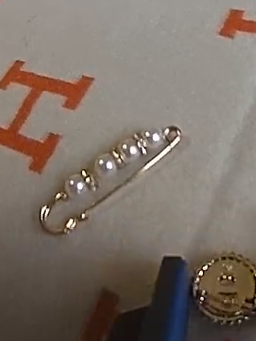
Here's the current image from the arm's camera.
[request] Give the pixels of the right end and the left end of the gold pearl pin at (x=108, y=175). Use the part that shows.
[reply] (x=177, y=125) and (x=40, y=226)
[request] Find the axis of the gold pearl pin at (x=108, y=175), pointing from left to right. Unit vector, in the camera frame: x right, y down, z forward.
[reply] x=0.81, y=-0.59, z=0.09
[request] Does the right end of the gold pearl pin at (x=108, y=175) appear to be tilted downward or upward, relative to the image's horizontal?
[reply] Up
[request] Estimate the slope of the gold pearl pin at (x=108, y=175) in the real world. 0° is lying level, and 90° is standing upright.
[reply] 0 degrees
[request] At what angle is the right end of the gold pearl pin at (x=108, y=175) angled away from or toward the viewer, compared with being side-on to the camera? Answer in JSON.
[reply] {"direction": "away", "degrees": 3}
